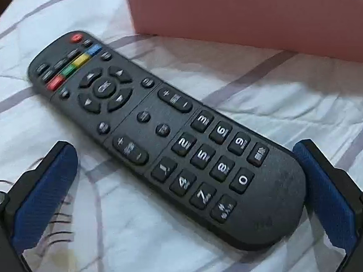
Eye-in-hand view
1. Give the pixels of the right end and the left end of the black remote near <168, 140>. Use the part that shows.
<299, 222> and <46, 43>
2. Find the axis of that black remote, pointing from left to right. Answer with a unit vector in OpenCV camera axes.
[0.79, 0.55, -0.26]
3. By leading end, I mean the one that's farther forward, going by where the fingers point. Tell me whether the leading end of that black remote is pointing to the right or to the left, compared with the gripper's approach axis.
left
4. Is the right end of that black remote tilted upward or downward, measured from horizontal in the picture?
down
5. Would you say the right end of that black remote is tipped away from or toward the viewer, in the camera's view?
toward
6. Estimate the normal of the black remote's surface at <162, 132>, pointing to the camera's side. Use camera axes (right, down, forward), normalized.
[-0.04, -0.38, -0.92]
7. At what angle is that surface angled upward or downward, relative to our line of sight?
24° up
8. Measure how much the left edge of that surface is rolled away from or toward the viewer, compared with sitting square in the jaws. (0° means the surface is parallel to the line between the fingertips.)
3° away
